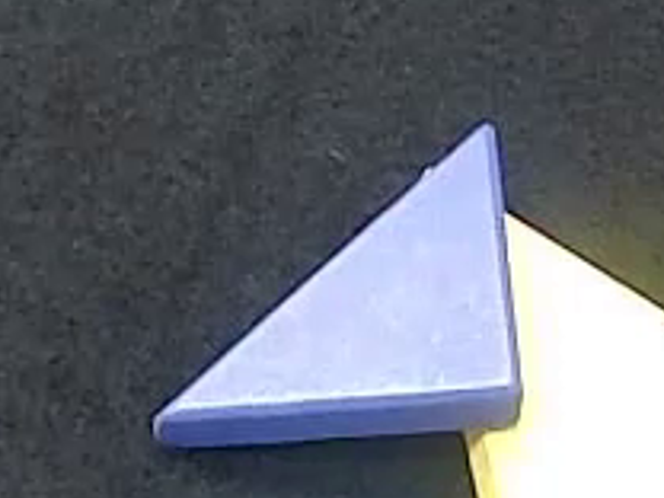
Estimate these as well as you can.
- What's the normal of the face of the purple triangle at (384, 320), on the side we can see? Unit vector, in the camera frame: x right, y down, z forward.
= x=-0.02, y=-0.60, z=-0.80
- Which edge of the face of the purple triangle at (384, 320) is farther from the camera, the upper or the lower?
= the upper edge
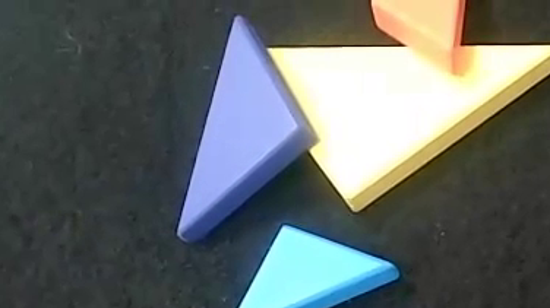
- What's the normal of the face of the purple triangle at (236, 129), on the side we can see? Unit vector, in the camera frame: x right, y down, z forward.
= x=-0.54, y=-0.36, z=-0.76
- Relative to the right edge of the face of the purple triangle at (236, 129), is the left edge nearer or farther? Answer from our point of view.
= farther
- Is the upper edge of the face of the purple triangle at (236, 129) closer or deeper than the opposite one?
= deeper
